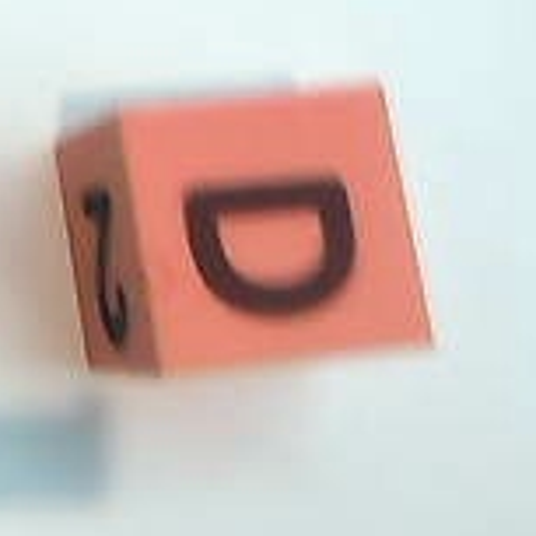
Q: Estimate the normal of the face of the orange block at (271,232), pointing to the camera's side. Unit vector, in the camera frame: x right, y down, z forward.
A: x=0.34, y=-0.05, z=-0.94
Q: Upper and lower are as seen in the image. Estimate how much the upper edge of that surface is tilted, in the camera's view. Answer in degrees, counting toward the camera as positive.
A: -5
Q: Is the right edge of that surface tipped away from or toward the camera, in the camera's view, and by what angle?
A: away by 20 degrees
